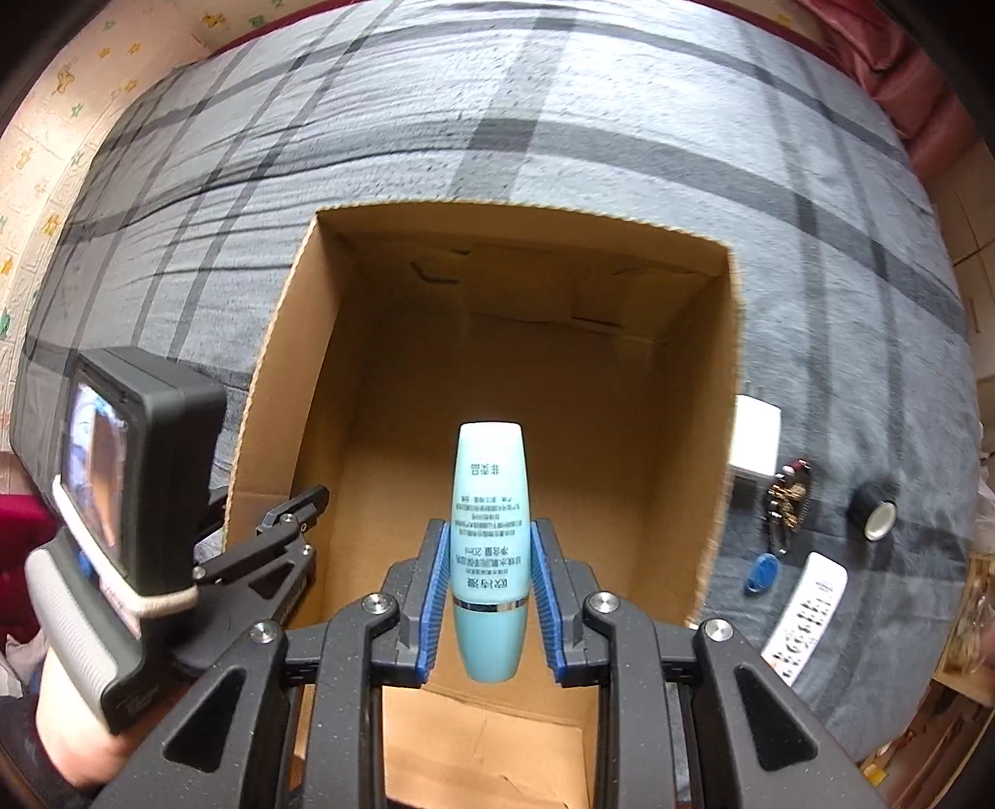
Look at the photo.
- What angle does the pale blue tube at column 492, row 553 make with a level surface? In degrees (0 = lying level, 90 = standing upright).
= 2 deg
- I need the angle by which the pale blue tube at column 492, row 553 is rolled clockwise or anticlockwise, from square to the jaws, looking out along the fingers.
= clockwise by 1 deg
